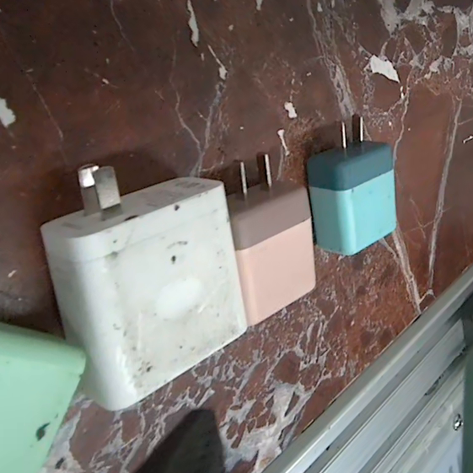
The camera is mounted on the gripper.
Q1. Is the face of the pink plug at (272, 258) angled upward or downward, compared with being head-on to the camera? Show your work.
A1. Normal (right, down, forward): (0.61, 0.18, -0.77)
Result: Down.

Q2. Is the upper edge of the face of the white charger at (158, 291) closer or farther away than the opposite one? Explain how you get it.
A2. Normal (right, down, forward): (0.60, 0.15, -0.79)
Result: Closer.

